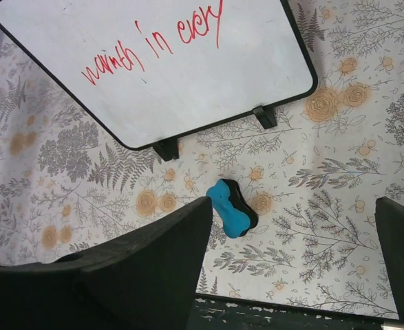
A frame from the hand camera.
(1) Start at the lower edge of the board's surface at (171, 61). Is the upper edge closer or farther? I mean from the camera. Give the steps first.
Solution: Normal (right, down, forward): [-0.31, 0.69, -0.66]
Result: Closer.
